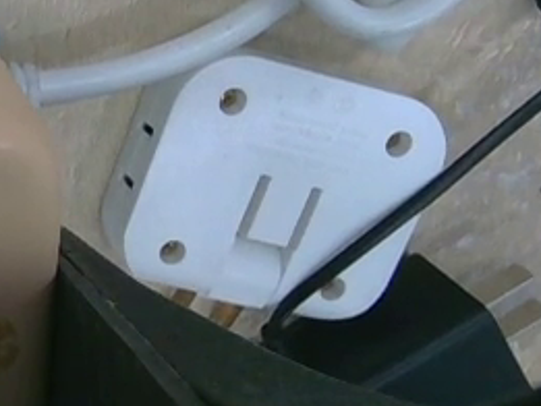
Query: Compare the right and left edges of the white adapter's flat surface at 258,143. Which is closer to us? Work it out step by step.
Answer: Normal (right, down, forward): (0.42, 0.42, -0.81)
Result: left
